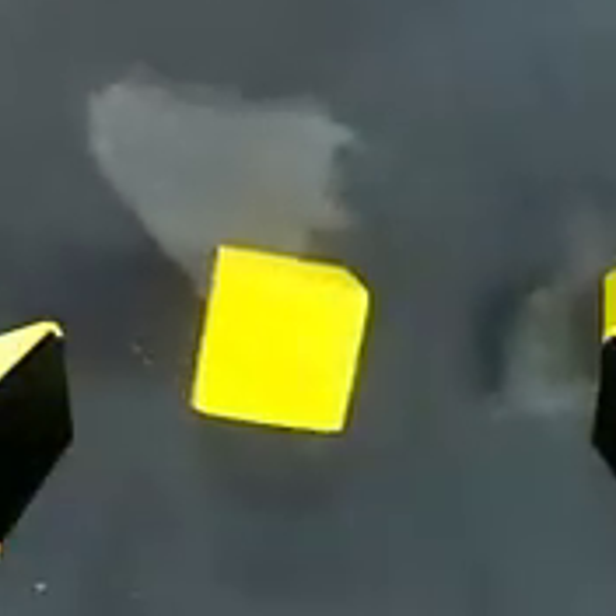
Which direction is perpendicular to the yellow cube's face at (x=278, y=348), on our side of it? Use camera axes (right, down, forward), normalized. x=0.15, y=0.14, z=-0.98
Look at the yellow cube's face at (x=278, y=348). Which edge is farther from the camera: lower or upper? Lower
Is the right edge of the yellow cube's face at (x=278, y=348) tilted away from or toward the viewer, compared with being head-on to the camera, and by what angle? Away by 7°
